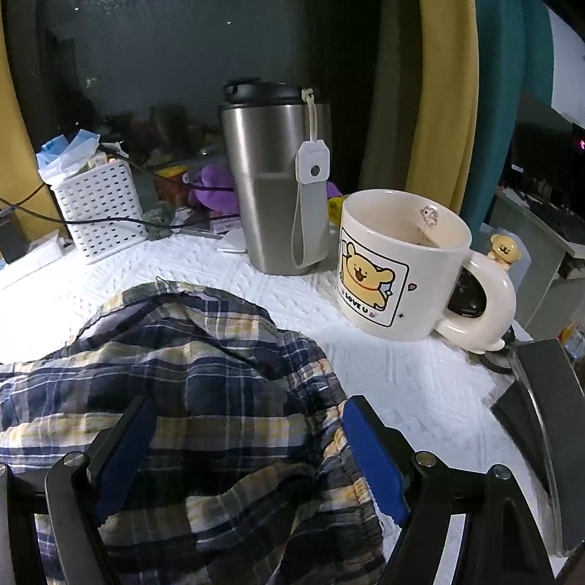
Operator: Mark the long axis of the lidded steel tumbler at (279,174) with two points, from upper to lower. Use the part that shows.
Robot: (262,74) and (293,276)
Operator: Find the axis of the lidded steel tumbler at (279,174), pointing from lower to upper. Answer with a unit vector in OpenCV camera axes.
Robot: (-0.08, -0.79, -0.61)
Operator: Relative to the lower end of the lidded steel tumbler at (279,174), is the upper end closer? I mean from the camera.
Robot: Yes.
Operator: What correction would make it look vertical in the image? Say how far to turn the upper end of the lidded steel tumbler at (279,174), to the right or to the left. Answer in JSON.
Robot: {"turn": "right", "degrees": 9}
